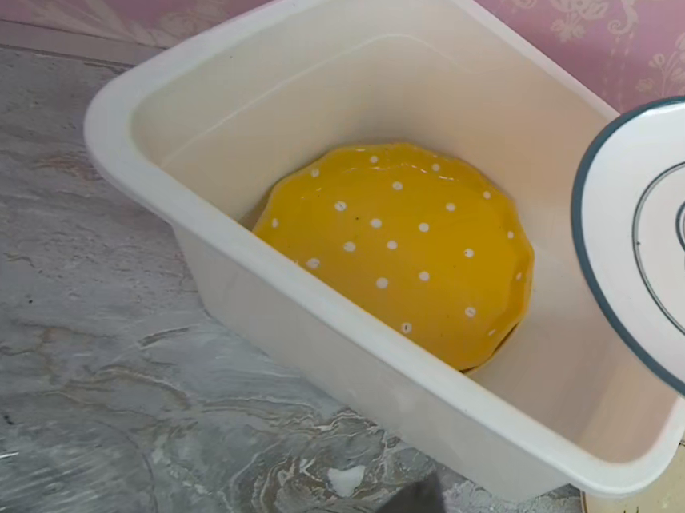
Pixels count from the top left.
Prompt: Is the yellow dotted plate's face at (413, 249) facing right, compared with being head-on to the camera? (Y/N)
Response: Y

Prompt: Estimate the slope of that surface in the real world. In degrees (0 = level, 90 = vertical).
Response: 3°.

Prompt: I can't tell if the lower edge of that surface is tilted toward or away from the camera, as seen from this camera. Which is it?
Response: Toward.

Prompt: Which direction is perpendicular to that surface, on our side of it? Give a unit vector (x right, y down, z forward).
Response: (0.07, -0.42, -0.90)

